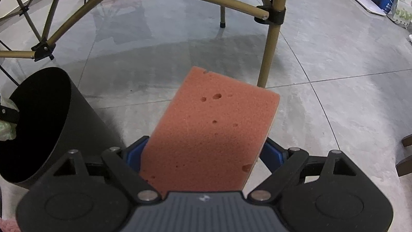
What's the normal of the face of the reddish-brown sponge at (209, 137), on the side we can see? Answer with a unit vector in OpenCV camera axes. x=-0.20, y=-0.36, z=-0.91
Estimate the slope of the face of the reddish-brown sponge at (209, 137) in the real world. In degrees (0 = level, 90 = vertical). 12°
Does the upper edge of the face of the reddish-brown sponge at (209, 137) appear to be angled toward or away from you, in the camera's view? Away
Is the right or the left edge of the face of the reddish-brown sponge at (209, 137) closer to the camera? Right
